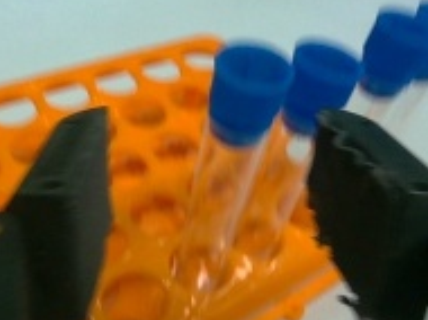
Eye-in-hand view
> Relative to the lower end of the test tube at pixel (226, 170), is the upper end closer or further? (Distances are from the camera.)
Closer.
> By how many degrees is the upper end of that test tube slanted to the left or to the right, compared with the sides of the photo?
Right by 16°.
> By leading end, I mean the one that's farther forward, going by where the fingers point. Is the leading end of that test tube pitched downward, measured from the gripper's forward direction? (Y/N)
Y
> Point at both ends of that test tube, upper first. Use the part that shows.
(261, 45) and (190, 297)
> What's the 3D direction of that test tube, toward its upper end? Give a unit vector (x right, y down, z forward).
x=0.17, y=-0.67, z=-0.72
